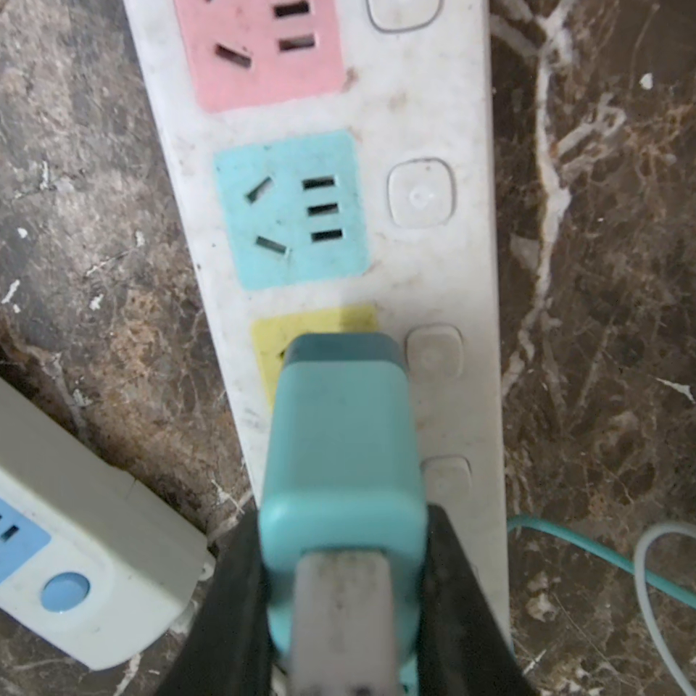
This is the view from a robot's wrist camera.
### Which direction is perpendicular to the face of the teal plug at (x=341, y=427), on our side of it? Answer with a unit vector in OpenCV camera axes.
[-0.03, -0.80, -0.60]

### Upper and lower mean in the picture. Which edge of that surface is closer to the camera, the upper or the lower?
The lower edge

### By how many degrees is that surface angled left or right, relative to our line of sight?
3° left

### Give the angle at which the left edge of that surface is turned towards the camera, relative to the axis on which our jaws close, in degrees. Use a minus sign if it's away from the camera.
-2

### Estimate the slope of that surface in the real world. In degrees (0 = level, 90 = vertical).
84°

